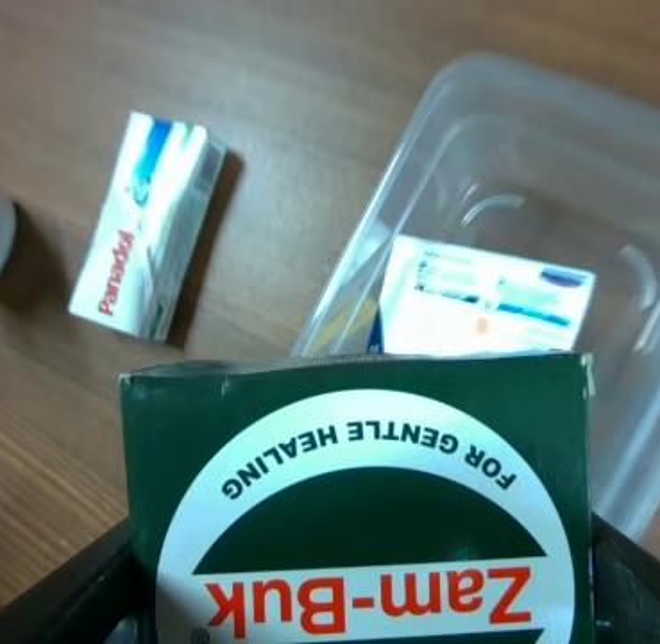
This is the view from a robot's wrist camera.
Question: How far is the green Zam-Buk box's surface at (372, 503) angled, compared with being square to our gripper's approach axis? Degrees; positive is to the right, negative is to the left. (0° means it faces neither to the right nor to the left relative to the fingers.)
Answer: 4

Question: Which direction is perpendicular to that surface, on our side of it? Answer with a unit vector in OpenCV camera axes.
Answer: [-0.03, 0.00, -1.00]

